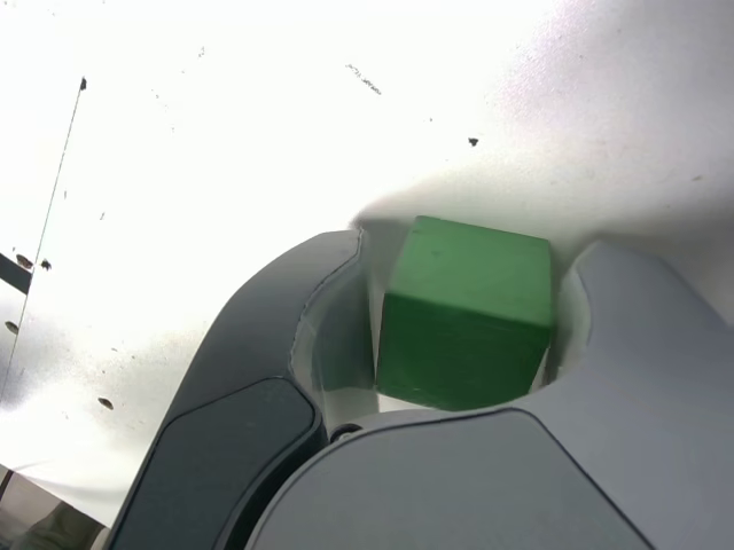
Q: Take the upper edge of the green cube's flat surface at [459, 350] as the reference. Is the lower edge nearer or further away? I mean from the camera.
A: further away
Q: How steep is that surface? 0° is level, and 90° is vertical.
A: 4°
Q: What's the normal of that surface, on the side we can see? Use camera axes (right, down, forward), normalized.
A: x=-0.29, y=0.50, z=-0.81
